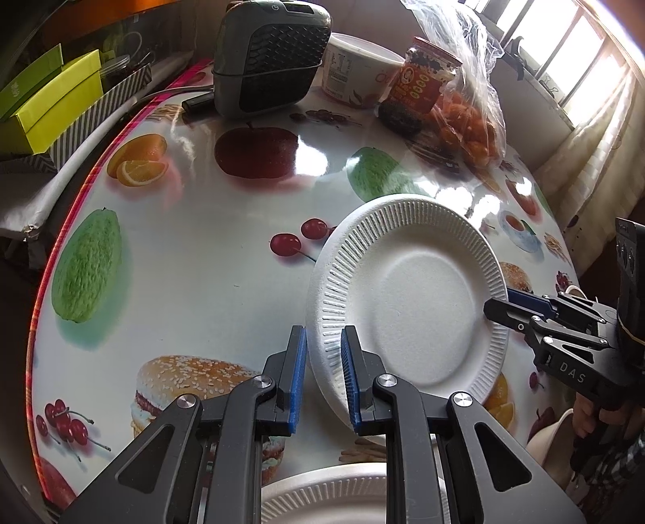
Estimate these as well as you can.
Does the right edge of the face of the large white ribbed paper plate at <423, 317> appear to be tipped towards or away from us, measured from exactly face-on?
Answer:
away
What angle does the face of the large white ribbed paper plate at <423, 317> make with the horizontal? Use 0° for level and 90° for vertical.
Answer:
11°
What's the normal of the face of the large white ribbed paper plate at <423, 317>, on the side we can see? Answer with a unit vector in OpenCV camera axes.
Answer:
x=0.25, y=-0.25, z=-0.93
